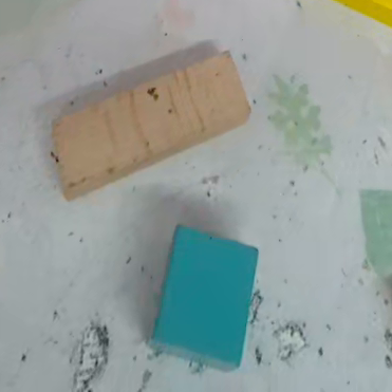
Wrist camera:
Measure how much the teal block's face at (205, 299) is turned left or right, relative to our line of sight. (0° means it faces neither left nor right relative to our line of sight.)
Right by 6 degrees
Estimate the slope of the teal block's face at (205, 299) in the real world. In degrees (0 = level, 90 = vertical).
1 degree
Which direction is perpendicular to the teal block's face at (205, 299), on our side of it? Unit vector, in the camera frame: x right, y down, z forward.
[0.10, -0.19, -0.98]
